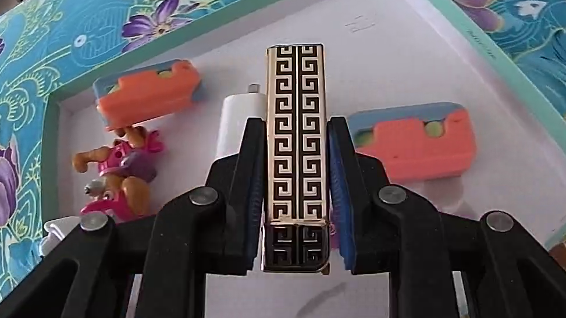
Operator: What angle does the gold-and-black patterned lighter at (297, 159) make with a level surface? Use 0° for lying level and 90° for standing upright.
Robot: 7°
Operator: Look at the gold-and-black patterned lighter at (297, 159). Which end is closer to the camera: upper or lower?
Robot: Lower
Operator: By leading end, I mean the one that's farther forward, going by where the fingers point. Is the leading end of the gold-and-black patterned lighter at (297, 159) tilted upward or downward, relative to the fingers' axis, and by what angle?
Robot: 41° up
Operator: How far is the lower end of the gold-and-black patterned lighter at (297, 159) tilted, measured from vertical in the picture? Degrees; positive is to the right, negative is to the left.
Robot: 1
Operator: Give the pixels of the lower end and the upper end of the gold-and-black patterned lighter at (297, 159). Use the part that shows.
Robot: (299, 272) and (294, 44)
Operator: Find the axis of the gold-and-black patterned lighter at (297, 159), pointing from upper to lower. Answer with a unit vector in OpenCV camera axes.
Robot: x=0.01, y=0.97, z=-0.25
